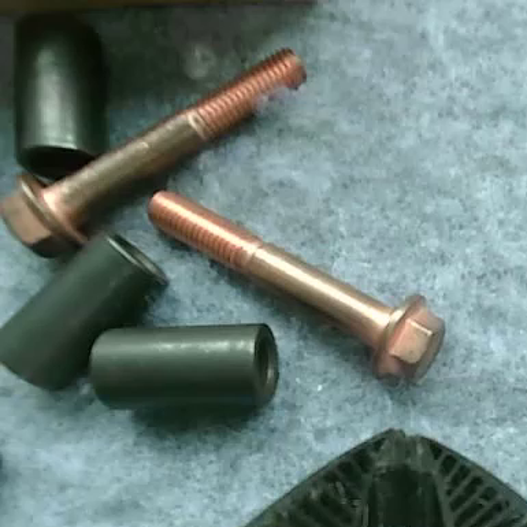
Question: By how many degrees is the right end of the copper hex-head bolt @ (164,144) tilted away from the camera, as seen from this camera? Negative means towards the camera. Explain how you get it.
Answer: Ends: right (301,61); left (14,235)
Axis, left to right (right, down, forward): x=0.81, y=-0.58, z=0.04
Result: 2

